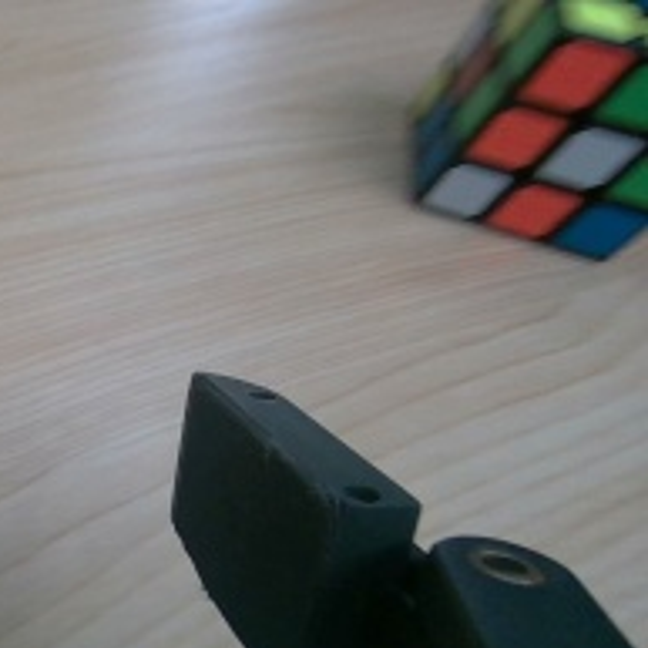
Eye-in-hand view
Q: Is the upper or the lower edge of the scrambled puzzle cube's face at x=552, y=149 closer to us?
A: upper
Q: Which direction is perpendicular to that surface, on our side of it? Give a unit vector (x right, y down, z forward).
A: x=-0.04, y=0.71, z=-0.70
